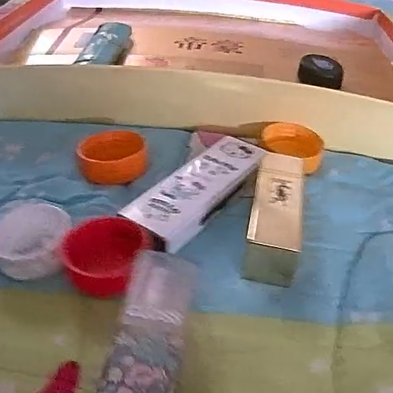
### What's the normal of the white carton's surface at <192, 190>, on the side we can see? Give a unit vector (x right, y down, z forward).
(0.03, -0.80, -0.60)

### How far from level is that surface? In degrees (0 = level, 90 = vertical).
2 degrees

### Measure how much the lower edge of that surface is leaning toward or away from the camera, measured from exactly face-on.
toward the camera by 54 degrees

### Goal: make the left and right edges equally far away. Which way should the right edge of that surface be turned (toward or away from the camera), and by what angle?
turn it toward the camera by 2 degrees

